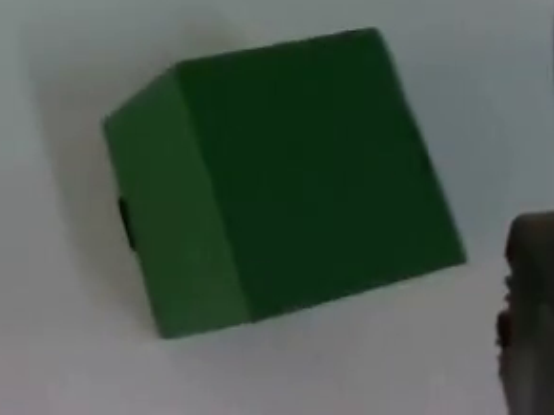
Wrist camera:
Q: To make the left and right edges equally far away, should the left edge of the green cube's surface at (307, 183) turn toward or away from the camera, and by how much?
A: Turn it away from the camera by 23 degrees.
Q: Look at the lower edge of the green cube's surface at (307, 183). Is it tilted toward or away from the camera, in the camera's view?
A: Toward the camera.
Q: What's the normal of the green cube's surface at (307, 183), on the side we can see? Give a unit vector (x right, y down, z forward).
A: x=0.36, y=-0.23, z=-0.90
